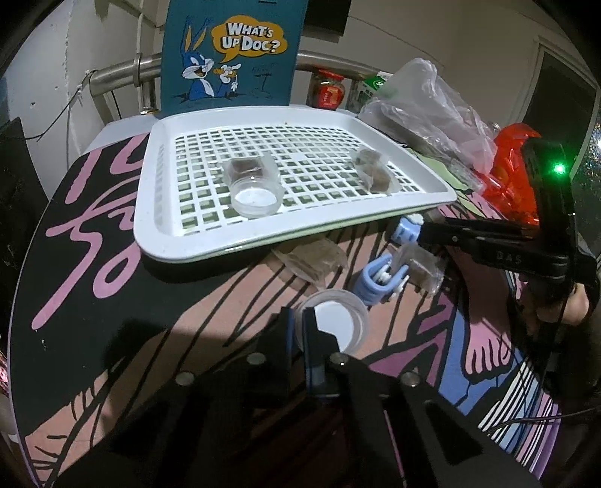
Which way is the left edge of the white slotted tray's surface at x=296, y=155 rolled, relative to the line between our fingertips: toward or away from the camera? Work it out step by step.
Normal (right, down, forward): (0.18, -0.67, -0.72)
Line between the fingertips: (1.00, 0.01, 0.03)
Result: Toward the camera

